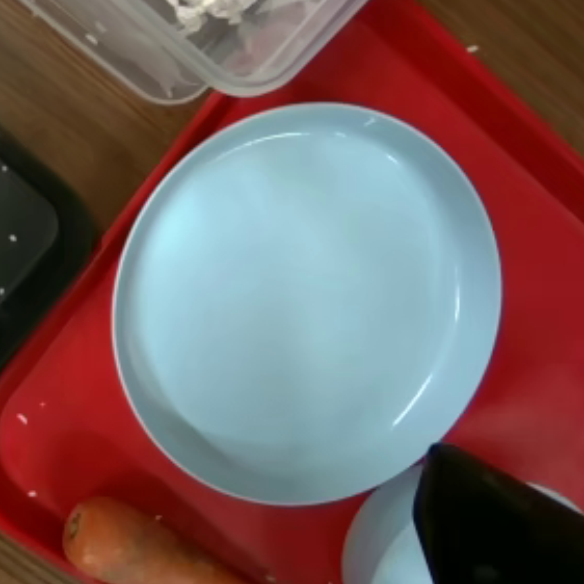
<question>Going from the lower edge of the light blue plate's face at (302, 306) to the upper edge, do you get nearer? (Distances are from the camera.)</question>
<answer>Yep</answer>
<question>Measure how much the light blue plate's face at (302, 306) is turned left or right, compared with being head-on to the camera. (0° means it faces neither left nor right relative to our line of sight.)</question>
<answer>24° right</answer>
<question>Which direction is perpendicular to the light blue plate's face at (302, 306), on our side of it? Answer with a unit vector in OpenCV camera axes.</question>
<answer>(0.39, 0.21, -0.90)</answer>
